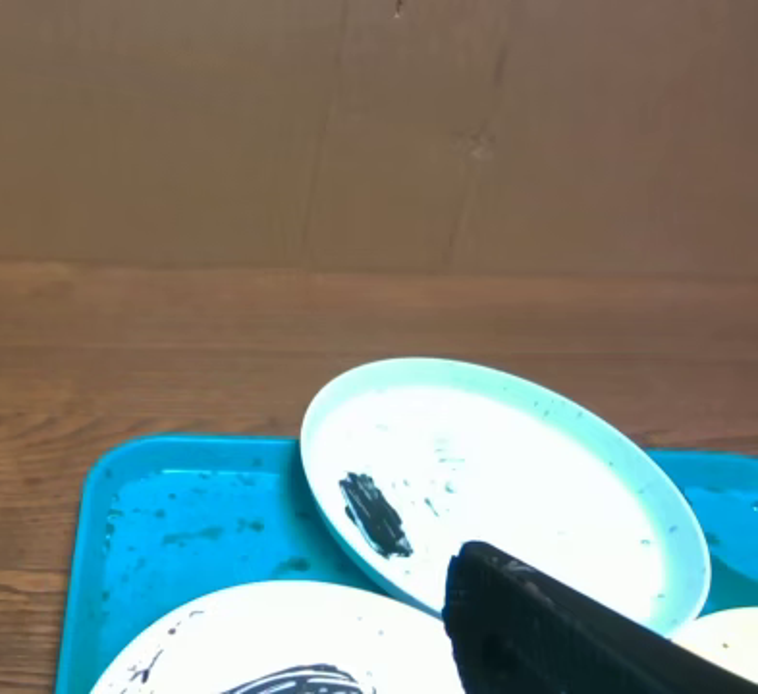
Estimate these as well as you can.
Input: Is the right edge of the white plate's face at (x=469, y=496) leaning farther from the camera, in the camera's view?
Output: yes
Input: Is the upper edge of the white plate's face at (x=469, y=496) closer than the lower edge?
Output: no
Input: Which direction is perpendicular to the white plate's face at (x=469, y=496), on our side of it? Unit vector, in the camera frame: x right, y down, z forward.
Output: [0.23, -0.79, -0.56]
